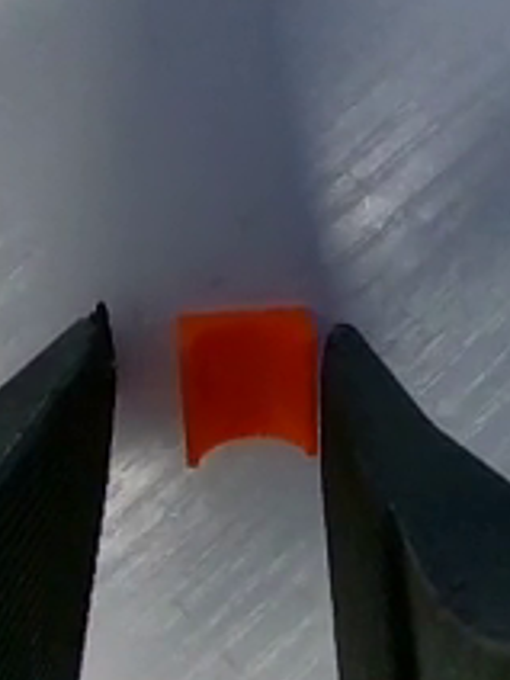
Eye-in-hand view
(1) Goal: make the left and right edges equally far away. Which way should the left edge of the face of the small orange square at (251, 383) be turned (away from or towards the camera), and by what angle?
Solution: turn it away from the camera by 4°
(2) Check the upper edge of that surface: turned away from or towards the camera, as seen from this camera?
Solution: towards the camera
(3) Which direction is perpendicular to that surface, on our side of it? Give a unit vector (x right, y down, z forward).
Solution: [0.06, 0.32, -0.94]
